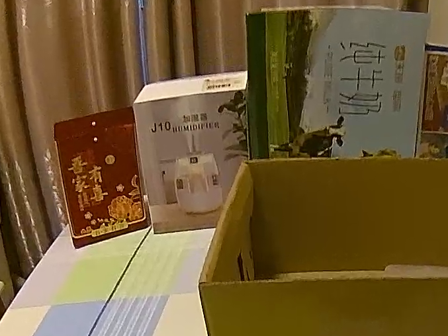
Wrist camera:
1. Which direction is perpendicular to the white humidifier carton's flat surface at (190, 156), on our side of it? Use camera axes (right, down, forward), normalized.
(-0.08, 0.34, -0.94)
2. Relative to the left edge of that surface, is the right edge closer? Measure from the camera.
yep
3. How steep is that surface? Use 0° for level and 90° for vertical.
90°
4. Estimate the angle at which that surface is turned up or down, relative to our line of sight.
19° down
